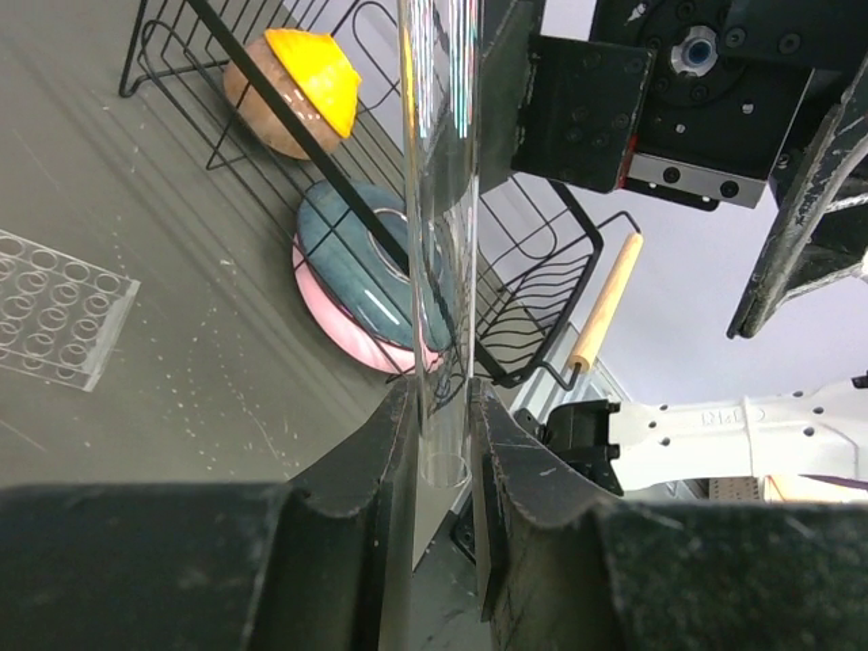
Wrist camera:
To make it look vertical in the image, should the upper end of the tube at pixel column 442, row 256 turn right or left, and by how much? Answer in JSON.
{"turn": "right", "degrees": 1}
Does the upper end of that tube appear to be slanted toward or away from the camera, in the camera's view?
Toward.
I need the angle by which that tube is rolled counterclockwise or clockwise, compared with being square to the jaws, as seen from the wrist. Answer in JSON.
{"direction": "none", "degrees": 0}
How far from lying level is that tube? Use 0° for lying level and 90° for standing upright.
45°.
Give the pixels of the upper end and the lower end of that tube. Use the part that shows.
column 438, row 0 and column 446, row 487
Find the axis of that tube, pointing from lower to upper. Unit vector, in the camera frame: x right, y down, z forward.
x=-0.02, y=-0.80, z=-0.60
